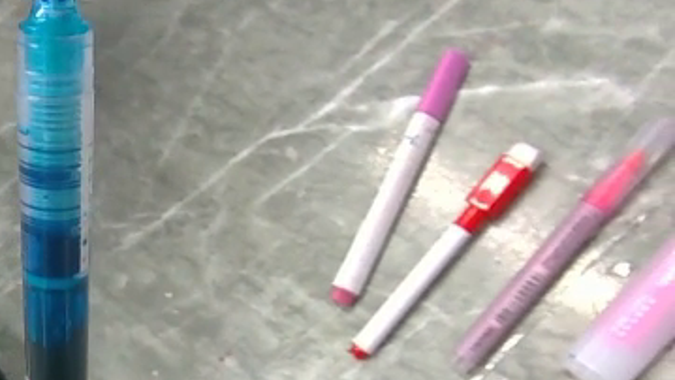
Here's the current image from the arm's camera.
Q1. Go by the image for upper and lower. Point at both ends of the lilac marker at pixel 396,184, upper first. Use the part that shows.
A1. 461,50 and 338,303

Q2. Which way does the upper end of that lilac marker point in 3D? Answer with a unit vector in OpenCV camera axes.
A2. x=0.39, y=-0.90, z=0.19

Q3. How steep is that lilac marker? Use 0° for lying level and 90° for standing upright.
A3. 0 degrees.

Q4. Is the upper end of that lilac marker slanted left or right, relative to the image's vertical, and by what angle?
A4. Right by 26 degrees.

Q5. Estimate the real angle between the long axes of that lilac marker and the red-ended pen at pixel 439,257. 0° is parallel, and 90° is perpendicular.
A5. 16 degrees.

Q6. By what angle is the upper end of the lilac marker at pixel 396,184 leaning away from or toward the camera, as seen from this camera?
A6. Away by 13 degrees.

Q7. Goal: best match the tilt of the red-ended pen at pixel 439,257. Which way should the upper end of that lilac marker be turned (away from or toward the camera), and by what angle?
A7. Turn it toward the camera by 9 degrees.

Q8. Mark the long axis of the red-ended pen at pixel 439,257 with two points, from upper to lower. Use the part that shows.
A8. 533,147 and 355,356

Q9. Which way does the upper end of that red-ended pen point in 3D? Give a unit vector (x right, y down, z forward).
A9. x=0.60, y=-0.80, z=0.03

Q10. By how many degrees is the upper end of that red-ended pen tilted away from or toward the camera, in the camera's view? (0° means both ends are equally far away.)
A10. Away by 2 degrees.

